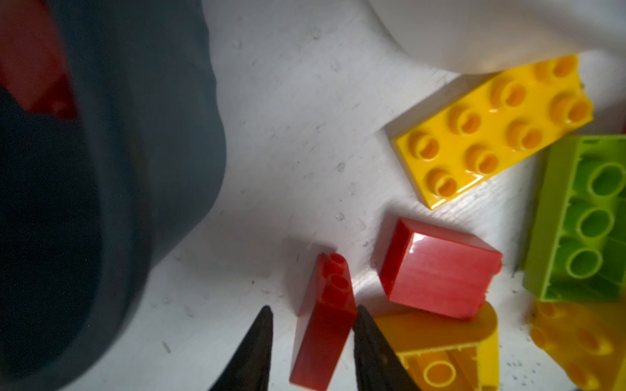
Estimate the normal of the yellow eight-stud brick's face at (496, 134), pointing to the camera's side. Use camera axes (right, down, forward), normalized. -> x=-0.06, y=0.26, z=-0.96
